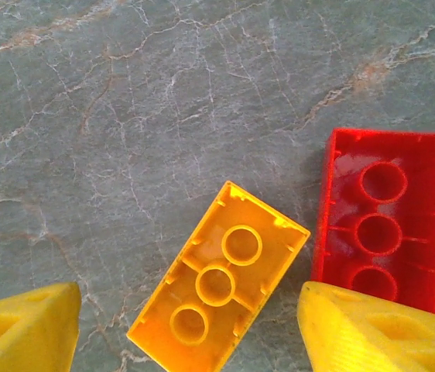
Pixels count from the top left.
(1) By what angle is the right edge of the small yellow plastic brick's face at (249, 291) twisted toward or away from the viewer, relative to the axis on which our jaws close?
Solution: 13 deg toward.
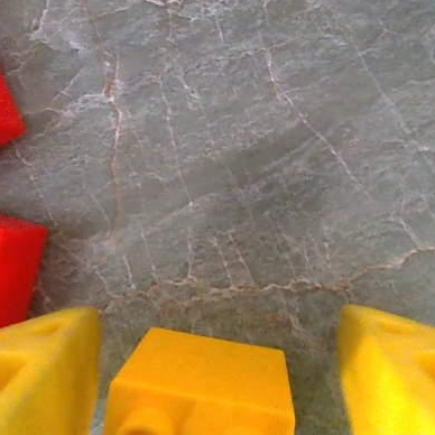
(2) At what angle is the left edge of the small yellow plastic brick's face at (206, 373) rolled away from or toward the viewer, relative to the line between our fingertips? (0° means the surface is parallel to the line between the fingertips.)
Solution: 8 deg toward.
